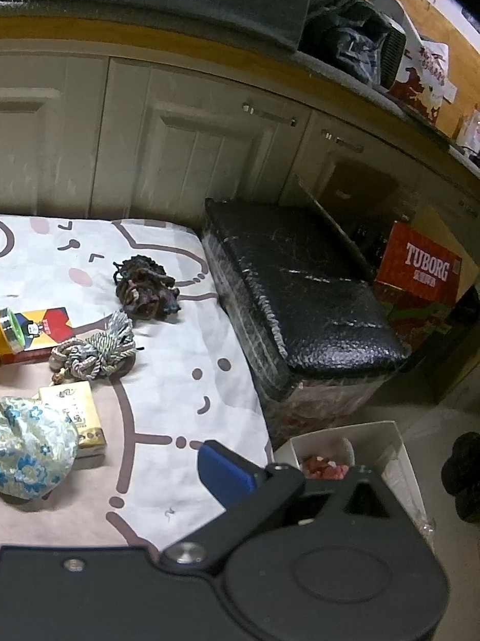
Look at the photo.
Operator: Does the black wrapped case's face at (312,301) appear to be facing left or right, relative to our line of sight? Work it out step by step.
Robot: Normal (right, down, forward): [0.35, -0.63, -0.69]
Result: Right
